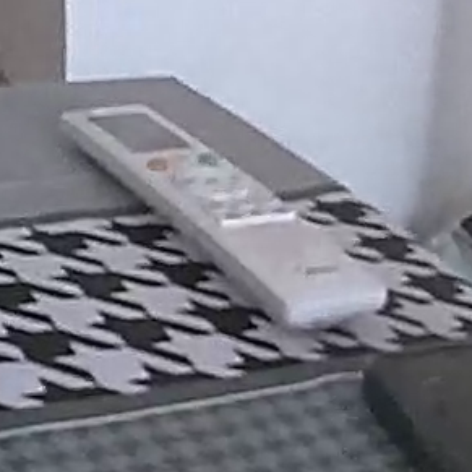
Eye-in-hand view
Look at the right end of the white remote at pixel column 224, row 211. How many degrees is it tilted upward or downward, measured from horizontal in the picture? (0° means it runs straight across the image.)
39° down.
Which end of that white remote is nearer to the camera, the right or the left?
Right.
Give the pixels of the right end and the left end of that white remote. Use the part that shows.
column 365, row 334 and column 74, row 97
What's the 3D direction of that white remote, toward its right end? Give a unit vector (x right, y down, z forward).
[0.54, 0.42, -0.73]
